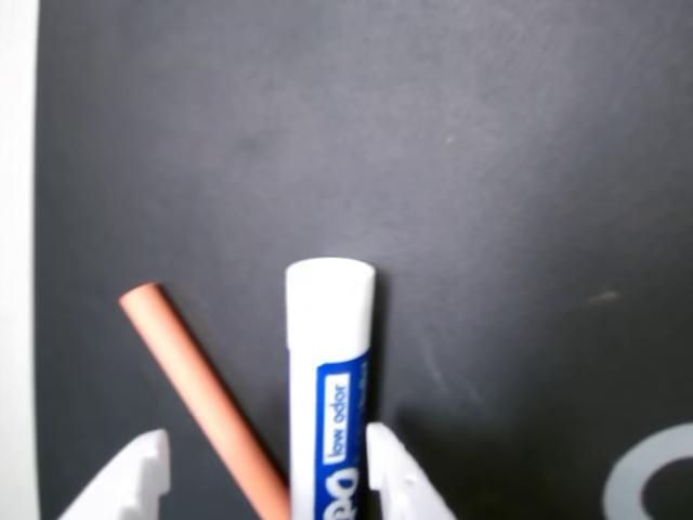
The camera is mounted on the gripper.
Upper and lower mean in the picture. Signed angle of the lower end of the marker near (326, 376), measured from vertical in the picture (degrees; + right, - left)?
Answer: 1
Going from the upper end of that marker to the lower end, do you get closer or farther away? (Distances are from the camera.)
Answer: farther away
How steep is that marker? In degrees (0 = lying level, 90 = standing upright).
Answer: 0°
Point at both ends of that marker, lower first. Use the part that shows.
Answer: (328, 519) and (324, 258)
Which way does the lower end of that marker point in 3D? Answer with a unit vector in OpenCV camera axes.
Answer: [0.00, 0.97, 0.23]
